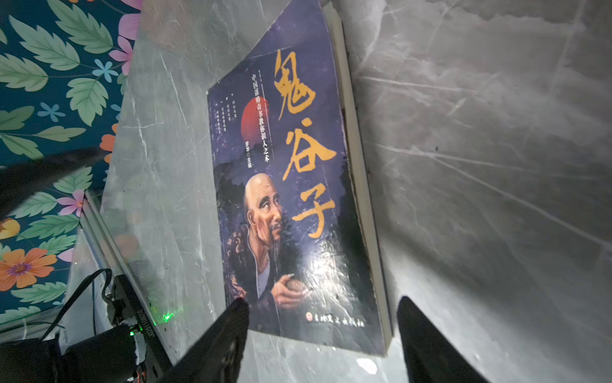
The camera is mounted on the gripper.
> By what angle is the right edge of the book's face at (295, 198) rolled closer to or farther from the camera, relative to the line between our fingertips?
33 degrees closer
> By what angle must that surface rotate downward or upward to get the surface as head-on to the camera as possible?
Turn it 3 degrees up
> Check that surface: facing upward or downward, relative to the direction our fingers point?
Up
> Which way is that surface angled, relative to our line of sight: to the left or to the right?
Left
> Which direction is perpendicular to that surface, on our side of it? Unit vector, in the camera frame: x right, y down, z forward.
[-0.59, 0.02, -0.81]
